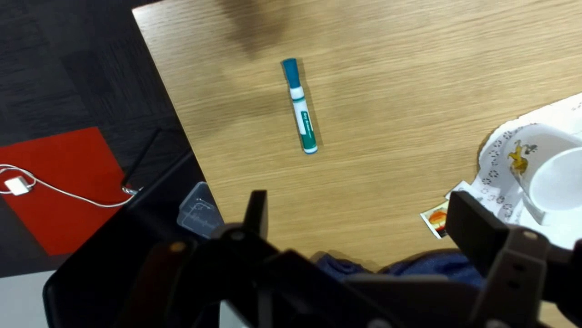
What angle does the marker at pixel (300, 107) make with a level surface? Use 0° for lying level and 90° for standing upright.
1 degree
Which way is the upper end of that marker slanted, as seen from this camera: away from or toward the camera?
toward
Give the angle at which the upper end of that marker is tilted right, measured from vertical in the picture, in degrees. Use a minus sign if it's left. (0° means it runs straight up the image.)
-15
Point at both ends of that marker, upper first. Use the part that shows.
(287, 58) and (312, 154)
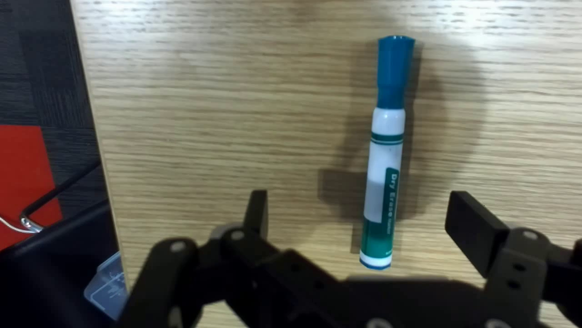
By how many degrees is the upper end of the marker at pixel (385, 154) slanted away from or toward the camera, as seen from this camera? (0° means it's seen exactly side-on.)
toward by 19 degrees
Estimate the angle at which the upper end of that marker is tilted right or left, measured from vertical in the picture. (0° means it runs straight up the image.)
right by 5 degrees
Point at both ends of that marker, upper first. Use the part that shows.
(395, 35) and (375, 269)
